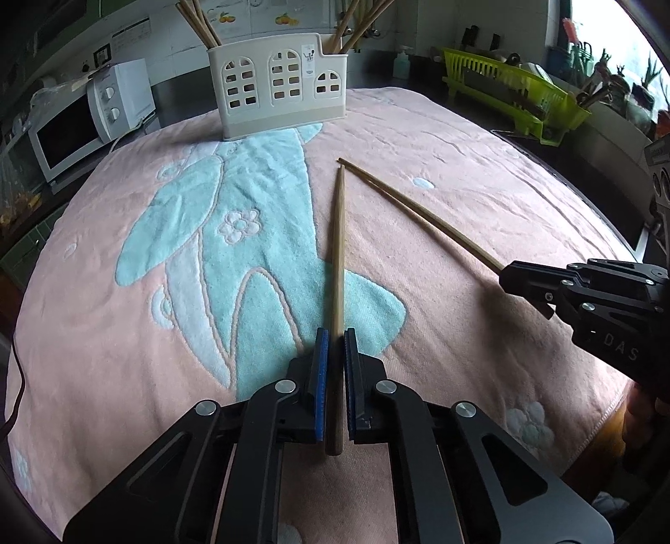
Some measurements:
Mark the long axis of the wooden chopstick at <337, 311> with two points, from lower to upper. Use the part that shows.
<333, 455> and <340, 165>

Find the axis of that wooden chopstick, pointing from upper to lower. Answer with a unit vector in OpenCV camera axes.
(-0.02, 0.77, -0.64)

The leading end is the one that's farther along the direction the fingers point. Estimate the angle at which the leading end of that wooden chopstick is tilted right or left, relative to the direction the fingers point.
2 degrees right

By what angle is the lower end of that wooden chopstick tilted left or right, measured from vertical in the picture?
1 degree left

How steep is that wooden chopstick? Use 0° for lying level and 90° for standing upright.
1 degree

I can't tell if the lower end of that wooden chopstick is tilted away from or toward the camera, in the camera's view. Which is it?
toward

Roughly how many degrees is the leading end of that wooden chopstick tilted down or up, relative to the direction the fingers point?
34 degrees up

